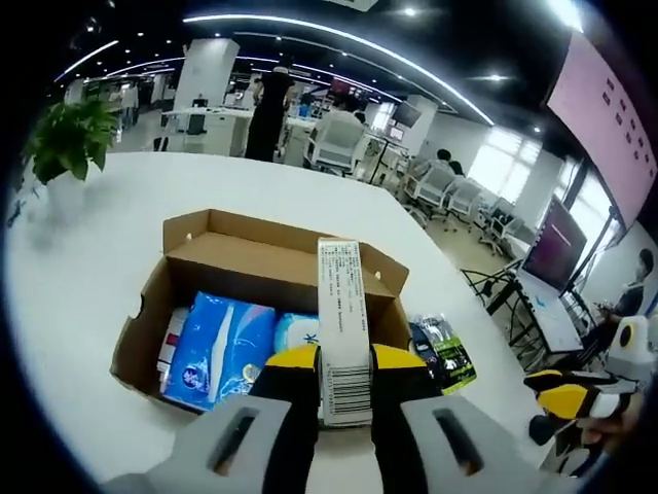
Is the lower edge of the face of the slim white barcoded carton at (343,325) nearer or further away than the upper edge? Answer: nearer
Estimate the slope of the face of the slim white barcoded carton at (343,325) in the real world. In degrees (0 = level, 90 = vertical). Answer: 28°
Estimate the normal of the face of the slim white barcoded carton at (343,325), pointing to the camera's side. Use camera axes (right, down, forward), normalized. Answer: x=-0.01, y=-0.53, z=-0.85
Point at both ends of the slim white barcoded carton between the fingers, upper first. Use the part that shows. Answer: (337,238) and (347,426)
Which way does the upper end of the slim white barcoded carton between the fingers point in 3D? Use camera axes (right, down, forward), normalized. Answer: x=-0.02, y=-0.85, z=0.53
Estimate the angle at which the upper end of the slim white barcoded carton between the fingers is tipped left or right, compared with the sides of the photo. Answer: 3° left
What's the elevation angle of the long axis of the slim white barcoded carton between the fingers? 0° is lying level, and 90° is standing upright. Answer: 22°
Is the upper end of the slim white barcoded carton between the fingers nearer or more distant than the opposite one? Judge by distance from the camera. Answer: more distant
